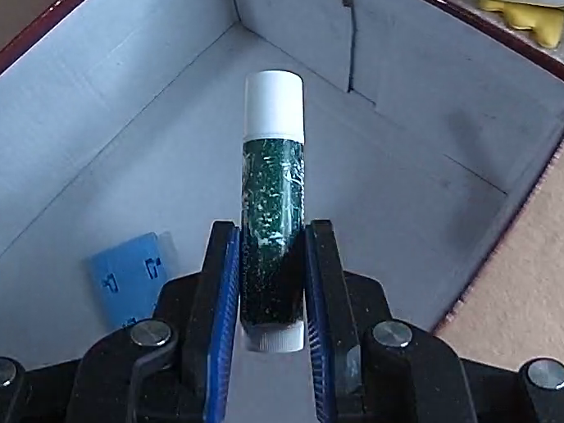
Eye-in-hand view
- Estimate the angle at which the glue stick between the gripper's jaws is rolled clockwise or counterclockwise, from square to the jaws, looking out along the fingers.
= 1° CW
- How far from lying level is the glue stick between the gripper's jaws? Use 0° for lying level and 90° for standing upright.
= 10°
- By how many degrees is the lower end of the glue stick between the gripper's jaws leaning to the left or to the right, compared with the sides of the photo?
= 1° left
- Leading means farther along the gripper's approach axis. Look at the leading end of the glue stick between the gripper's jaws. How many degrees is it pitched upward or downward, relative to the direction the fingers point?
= 54° up
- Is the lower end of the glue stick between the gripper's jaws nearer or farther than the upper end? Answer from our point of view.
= nearer
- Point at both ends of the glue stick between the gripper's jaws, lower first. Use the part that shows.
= <269, 352> and <275, 70>
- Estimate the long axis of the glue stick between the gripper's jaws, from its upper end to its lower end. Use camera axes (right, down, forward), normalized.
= (-0.02, 0.99, -0.15)
